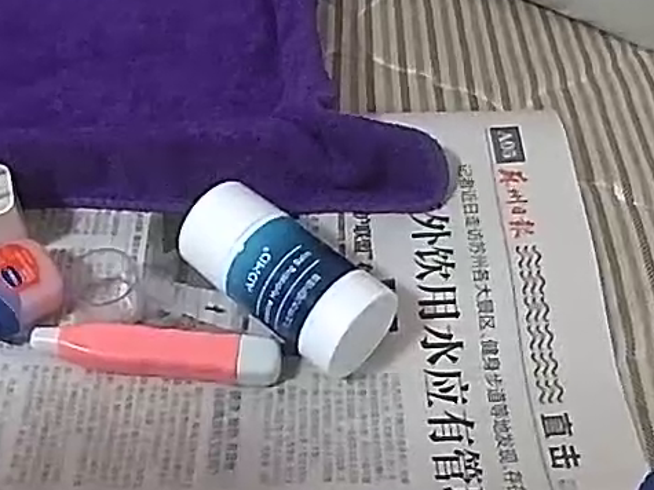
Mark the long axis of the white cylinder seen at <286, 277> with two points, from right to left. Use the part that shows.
<378, 348> and <195, 205>

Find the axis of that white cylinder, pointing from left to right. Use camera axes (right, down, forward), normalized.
x=0.74, y=0.55, z=-0.40

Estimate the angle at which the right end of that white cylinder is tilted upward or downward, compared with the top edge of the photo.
Downward by 38 degrees

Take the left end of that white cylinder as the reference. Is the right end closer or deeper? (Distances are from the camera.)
Closer

